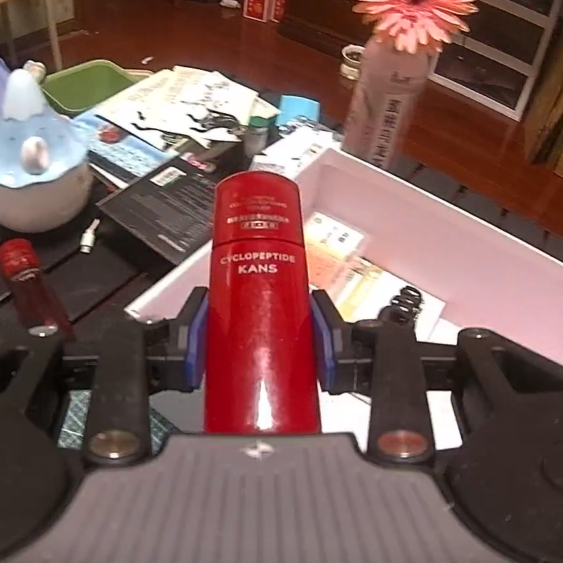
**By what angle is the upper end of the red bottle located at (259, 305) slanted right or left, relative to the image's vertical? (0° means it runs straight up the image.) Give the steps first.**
Ends: upper (251, 171); lower (268, 437)
Result: 4° left

